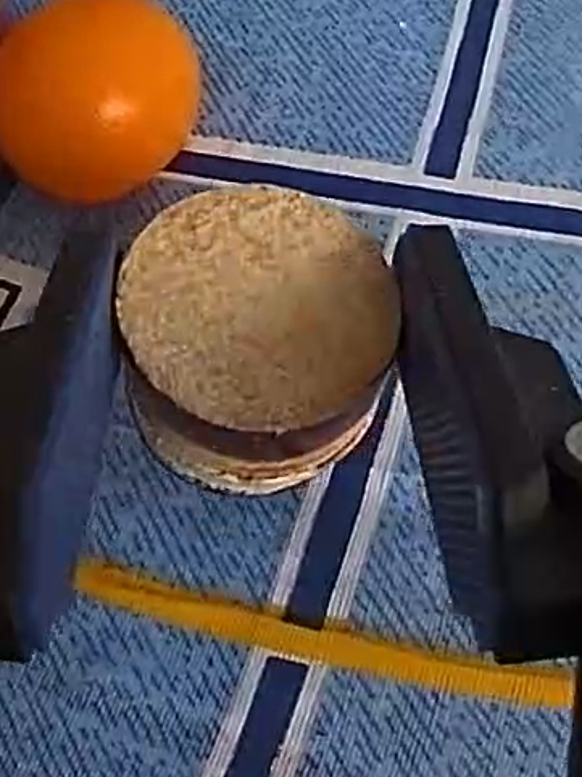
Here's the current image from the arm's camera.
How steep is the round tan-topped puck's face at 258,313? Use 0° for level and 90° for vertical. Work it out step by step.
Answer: Normal (right, down, forward): x=0.01, y=-0.28, z=-0.96
Up: x=-0.11, y=-0.41, z=-0.91
Result: 11°
